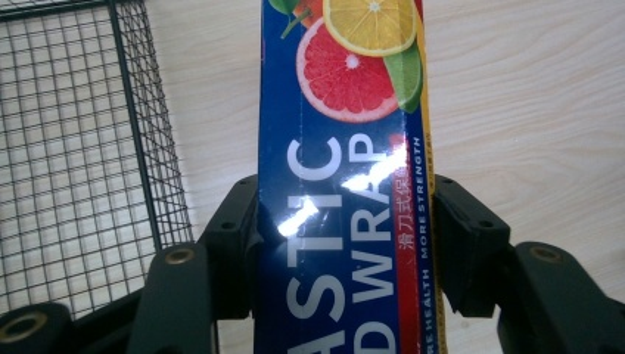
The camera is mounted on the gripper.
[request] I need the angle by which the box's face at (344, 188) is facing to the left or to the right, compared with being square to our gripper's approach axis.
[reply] to the left by 2 degrees
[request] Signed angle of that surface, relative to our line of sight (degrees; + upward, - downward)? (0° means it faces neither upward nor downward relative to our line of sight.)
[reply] 8
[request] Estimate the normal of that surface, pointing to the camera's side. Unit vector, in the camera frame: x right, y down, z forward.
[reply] [-0.04, -0.16, -0.99]
